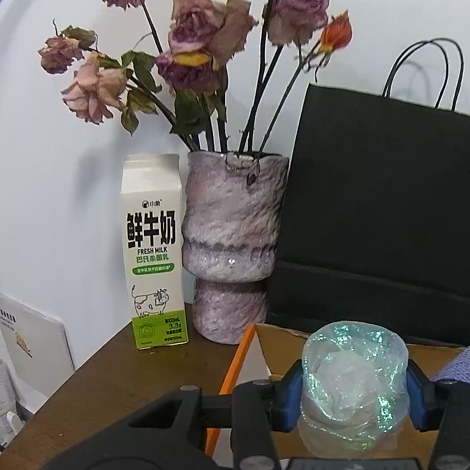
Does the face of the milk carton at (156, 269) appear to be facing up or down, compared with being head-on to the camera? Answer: Down
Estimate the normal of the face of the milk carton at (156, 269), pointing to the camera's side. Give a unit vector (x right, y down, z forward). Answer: x=0.27, y=0.25, z=-0.93
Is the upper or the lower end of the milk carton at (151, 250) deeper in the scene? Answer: The lower end
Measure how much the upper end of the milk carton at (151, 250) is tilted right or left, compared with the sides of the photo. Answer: Left by 3°
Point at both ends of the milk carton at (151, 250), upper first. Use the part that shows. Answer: (153, 153) and (162, 347)
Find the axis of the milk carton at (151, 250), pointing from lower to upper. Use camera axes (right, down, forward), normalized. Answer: x=0.03, y=-0.97, z=-0.23
